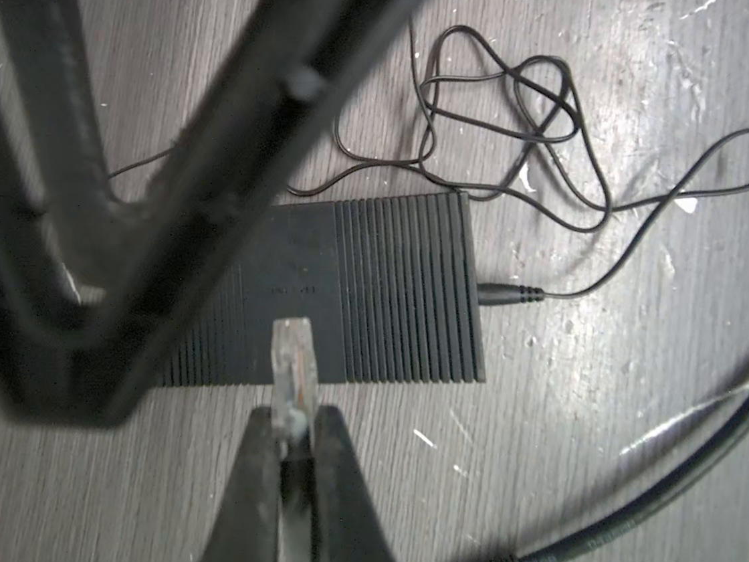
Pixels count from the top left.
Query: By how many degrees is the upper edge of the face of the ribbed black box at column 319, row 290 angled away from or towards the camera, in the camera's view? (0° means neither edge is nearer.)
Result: towards the camera by 8°
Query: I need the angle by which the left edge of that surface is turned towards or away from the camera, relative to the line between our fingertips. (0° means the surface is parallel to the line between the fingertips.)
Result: away from the camera by 10°
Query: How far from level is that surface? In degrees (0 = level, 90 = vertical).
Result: 1°
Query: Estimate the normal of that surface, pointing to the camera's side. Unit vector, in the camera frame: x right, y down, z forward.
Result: x=0.02, y=0.11, z=-0.99
